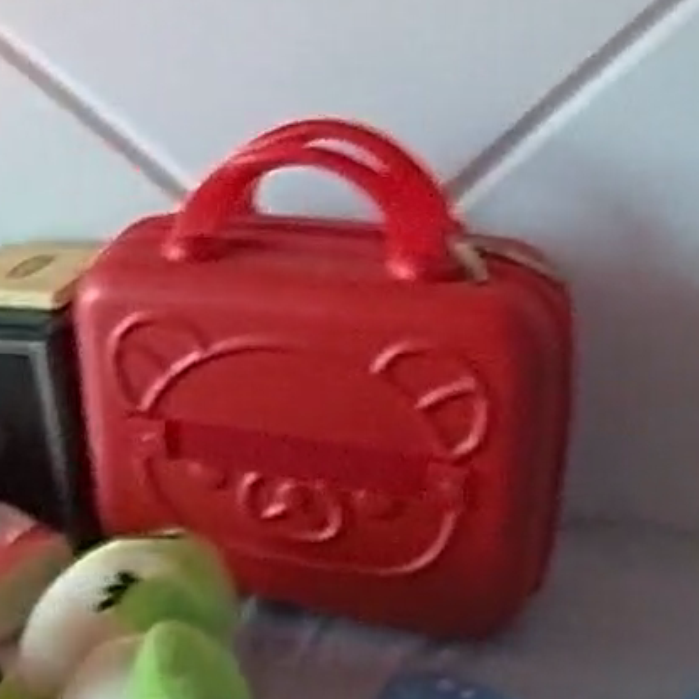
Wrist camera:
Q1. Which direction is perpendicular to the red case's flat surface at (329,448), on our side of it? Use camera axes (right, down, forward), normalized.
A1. x=-0.27, y=0.33, z=-0.91

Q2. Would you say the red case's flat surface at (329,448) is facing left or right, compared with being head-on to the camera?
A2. Left

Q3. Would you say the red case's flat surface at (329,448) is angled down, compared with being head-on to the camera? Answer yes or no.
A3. Yes

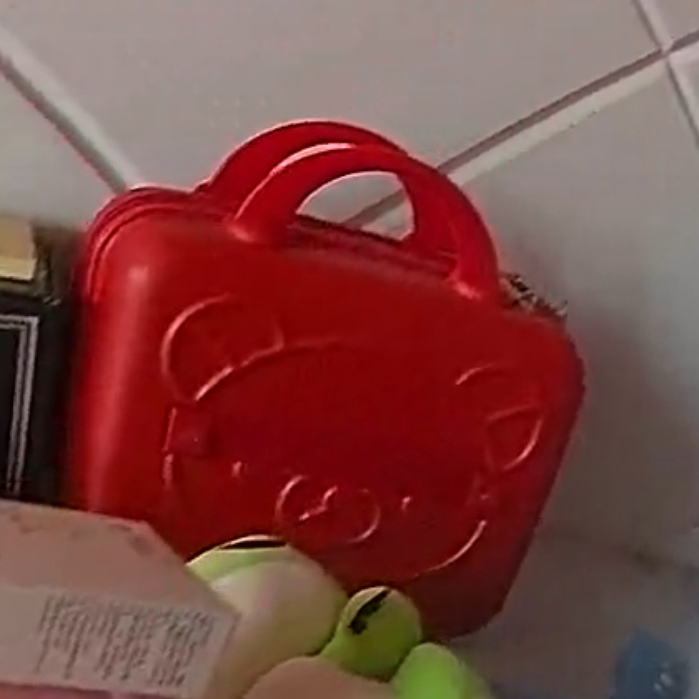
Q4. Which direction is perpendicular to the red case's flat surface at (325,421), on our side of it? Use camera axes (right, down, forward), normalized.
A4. x=0.26, y=0.31, z=-0.91

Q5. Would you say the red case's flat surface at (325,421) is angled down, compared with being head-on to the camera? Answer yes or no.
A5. Yes

